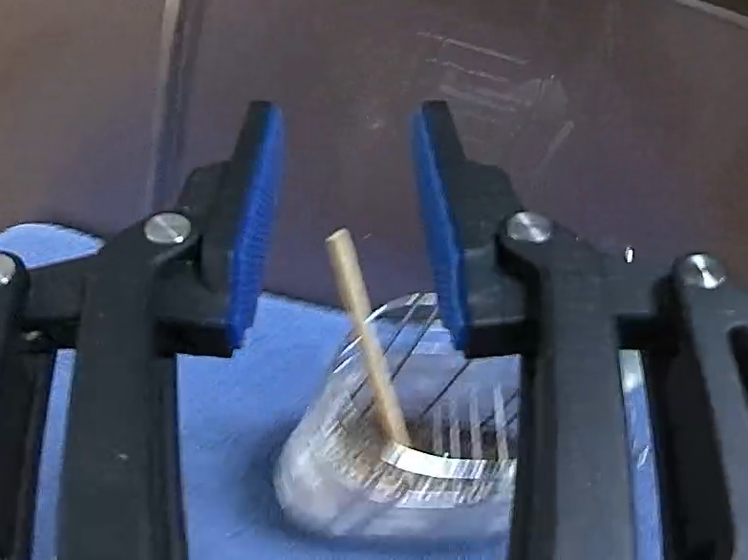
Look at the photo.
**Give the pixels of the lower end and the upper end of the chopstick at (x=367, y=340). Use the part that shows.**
(x=401, y=448) and (x=336, y=229)

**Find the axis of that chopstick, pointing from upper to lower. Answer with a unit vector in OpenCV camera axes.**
[0.23, 0.87, 0.45]

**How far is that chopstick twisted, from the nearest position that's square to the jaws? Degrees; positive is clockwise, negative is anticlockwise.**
-15

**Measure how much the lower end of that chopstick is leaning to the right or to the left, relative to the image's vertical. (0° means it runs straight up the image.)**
17° to the right

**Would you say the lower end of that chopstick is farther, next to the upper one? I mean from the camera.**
Yes

